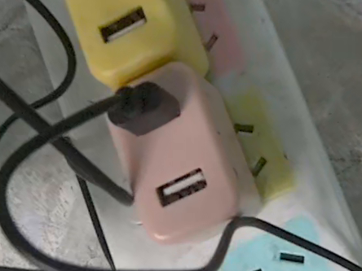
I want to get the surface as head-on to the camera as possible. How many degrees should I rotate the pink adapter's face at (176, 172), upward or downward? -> Turn it down by 1 degree.
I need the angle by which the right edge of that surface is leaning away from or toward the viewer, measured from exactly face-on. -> Toward by 8 degrees.
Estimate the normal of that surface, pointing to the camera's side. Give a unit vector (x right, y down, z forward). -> (-0.13, -0.09, -0.99)
